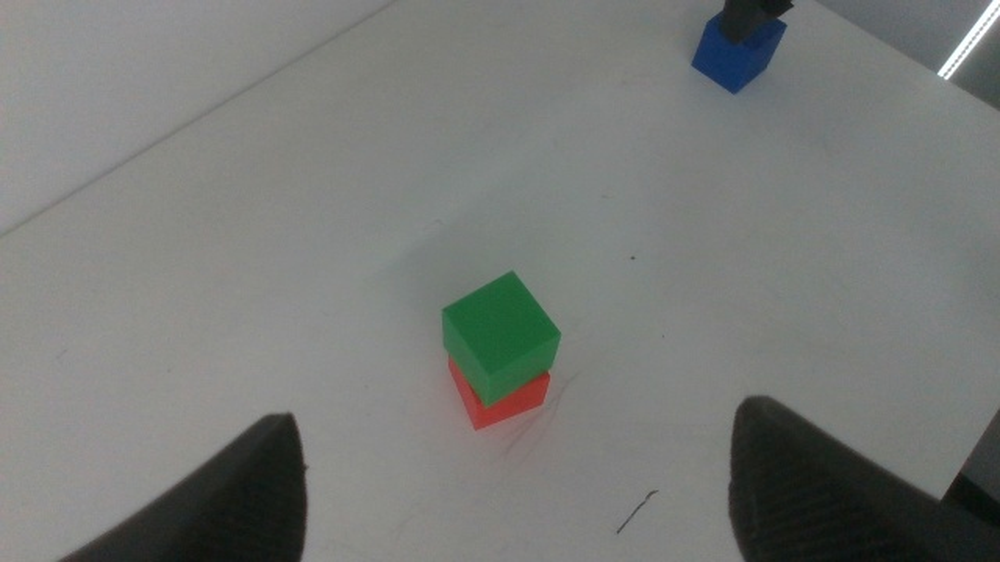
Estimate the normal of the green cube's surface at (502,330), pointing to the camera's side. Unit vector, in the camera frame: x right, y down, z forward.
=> x=0.04, y=-0.46, z=-0.89
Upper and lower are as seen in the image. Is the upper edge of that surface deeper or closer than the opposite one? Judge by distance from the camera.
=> deeper
